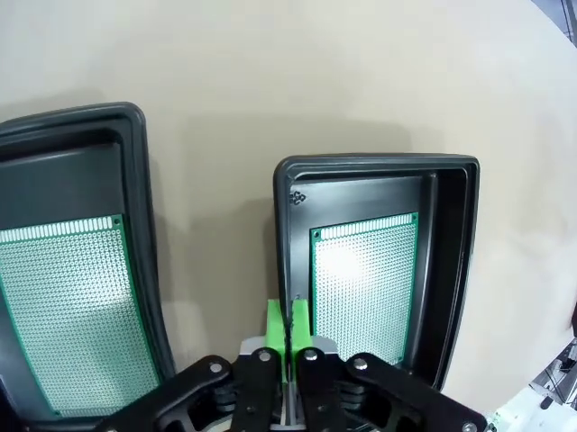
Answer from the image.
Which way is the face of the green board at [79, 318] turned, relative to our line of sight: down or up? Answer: Down
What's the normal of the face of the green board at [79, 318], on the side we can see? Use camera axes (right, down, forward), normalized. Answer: x=0.38, y=0.16, z=-0.91
